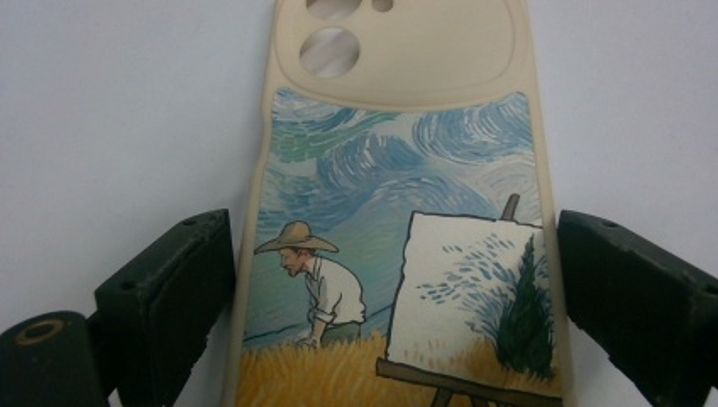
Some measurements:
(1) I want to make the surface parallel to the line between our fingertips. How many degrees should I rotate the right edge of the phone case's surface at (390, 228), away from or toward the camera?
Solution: Turn it away from the camera by 2 degrees.
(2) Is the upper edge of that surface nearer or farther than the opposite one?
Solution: Farther.
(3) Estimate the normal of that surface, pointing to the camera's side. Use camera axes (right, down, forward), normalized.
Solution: x=-0.04, y=-0.31, z=-0.95
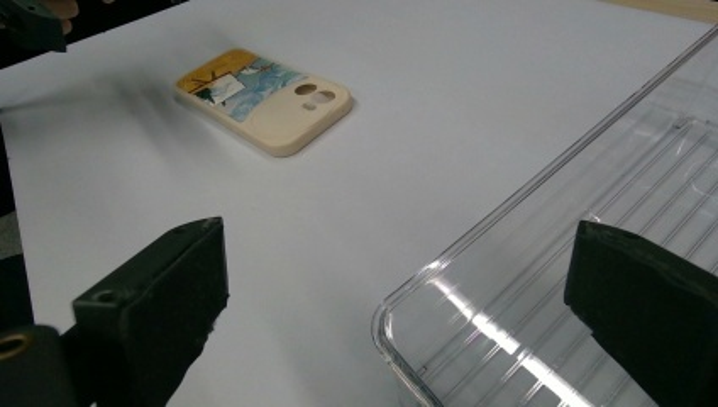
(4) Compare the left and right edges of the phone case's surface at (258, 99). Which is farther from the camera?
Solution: Left.
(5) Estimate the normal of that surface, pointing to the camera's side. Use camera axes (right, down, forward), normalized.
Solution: x=-0.15, y=-0.57, z=-0.81
